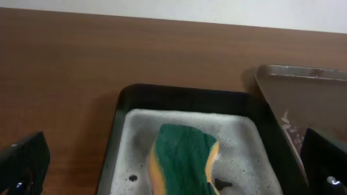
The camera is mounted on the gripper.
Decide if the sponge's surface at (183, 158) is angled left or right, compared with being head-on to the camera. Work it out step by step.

Normal (right, down, forward): [0.11, -0.75, -0.66]
Result: right

